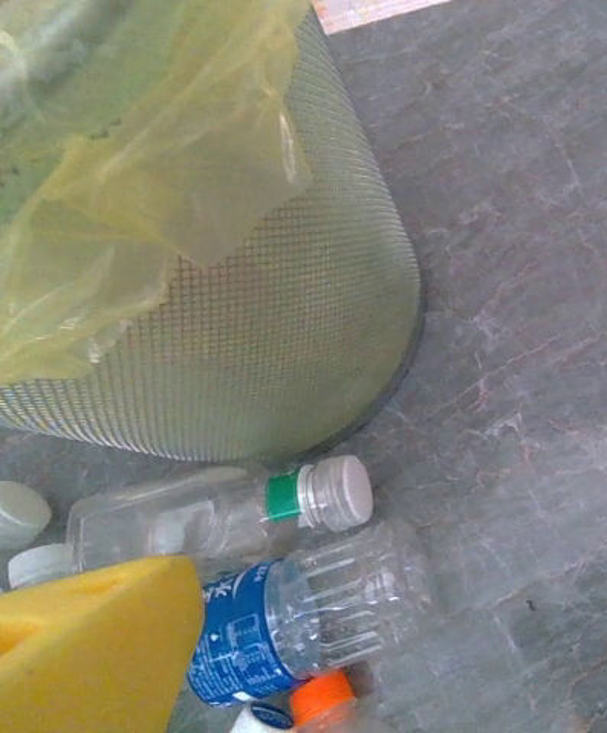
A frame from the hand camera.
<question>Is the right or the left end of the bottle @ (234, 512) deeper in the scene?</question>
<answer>the left end</answer>
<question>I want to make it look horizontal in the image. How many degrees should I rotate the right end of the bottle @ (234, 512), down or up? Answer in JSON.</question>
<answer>{"turn": "down", "degrees": 8}</answer>
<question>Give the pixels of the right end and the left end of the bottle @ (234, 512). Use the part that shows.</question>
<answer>(372, 493) and (67, 536)</answer>
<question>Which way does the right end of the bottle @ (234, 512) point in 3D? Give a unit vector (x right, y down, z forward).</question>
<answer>x=0.89, y=-0.16, z=-0.43</answer>
